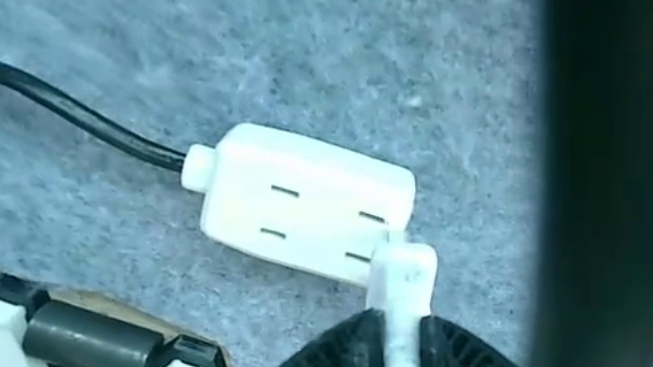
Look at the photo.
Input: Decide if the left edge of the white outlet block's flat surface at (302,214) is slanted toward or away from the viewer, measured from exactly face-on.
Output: away from the viewer
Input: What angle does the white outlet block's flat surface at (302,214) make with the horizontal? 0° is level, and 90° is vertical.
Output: 4°
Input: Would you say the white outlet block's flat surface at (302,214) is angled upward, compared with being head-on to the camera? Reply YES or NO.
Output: NO
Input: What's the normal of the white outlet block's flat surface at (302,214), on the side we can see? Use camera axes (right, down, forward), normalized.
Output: x=-0.20, y=0.32, z=-0.93
